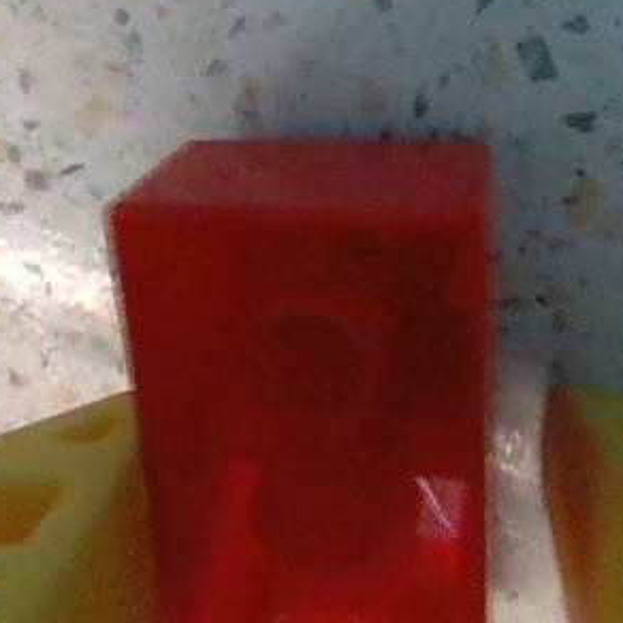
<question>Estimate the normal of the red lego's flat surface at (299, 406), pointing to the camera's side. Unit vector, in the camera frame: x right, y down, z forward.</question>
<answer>(-0.16, 0.45, -0.88)</answer>
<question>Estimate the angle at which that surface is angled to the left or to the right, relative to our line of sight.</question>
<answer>12° to the left</answer>
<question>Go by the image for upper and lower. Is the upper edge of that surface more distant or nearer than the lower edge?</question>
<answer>nearer</answer>
